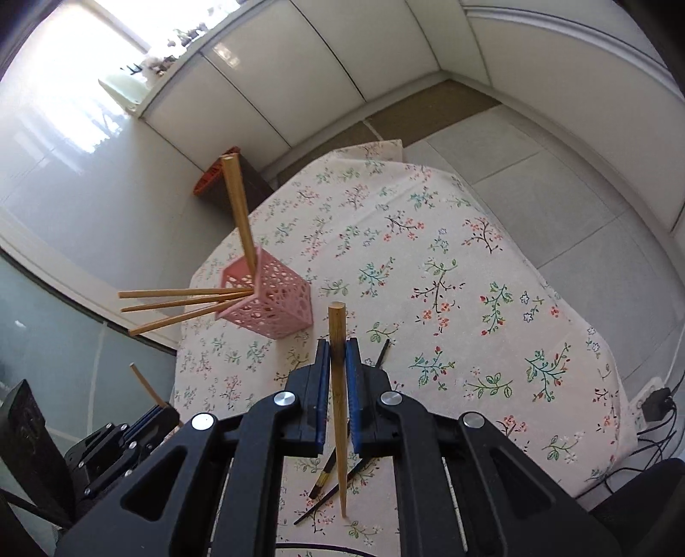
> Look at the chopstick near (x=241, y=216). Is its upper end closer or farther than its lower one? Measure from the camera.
closer
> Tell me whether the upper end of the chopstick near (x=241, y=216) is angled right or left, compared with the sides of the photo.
left
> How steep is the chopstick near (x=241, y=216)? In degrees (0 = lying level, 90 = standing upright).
55 degrees
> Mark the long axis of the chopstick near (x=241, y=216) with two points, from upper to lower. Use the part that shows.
(x=228, y=154) and (x=256, y=277)
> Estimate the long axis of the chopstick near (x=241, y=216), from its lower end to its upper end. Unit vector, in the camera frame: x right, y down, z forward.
[-0.06, -0.82, -0.57]
